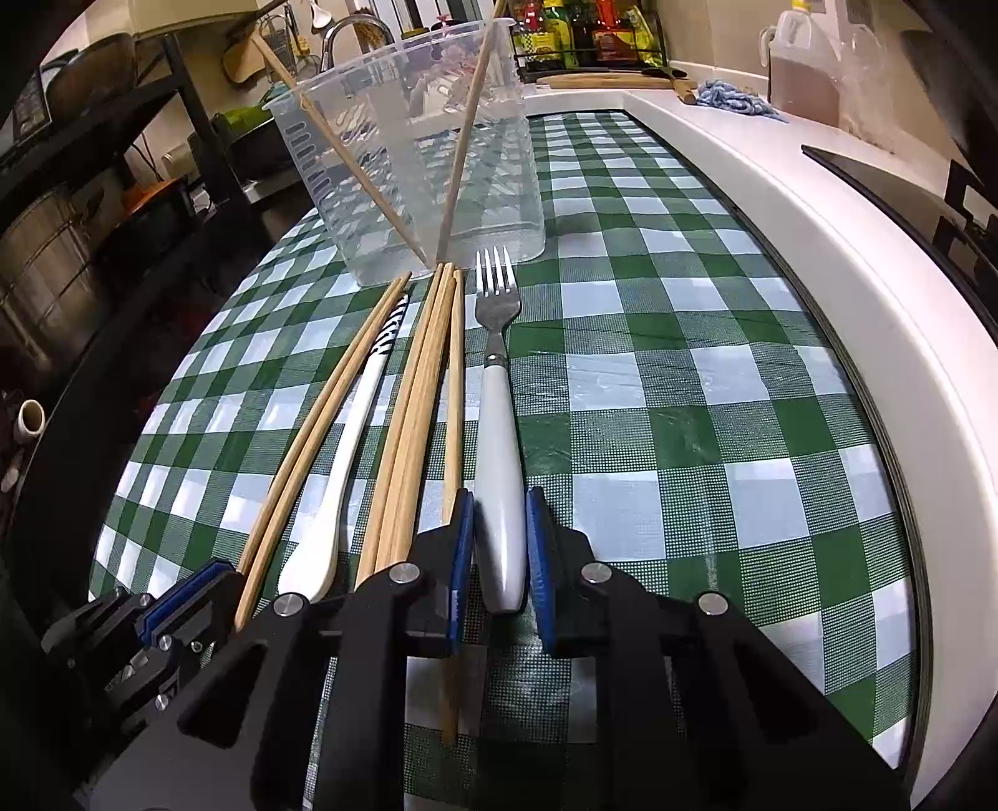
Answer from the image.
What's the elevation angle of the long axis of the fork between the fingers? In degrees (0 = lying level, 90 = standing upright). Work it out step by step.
Ends: upper (495, 246); lower (501, 612)
Axis, lower to upper (right, down, forward): x=-0.01, y=-0.74, z=0.67
Up: x=-0.20, y=-0.60, z=-0.77
Result: 4 degrees
